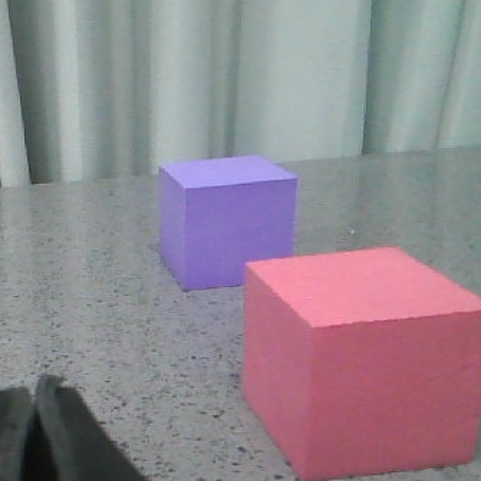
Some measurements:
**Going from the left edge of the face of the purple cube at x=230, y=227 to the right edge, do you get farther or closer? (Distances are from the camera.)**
Farther

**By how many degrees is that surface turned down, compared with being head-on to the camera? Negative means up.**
19

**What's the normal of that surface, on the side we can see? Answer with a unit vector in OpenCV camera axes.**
(0.31, 0.33, -0.89)

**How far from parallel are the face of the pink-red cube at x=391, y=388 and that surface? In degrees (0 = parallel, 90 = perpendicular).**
1°

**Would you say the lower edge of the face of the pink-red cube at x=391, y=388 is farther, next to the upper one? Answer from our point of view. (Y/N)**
Y

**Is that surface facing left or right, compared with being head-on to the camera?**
Right

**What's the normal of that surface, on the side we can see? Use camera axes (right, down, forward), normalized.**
(0.32, 0.32, -0.89)

